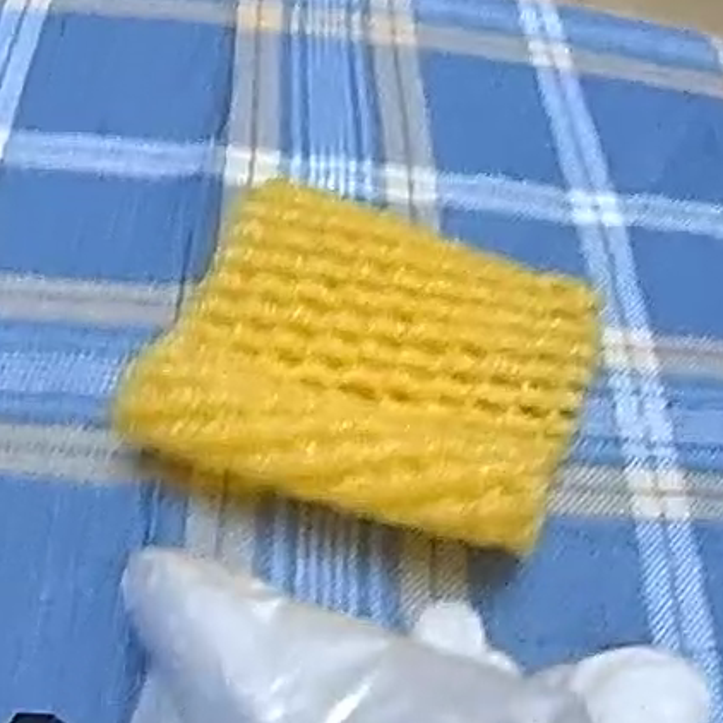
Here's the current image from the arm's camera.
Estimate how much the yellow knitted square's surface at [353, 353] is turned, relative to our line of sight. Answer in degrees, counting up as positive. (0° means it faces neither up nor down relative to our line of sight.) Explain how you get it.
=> Normal (right, down, forward): x=0.25, y=-0.61, z=-0.75
Result: 39
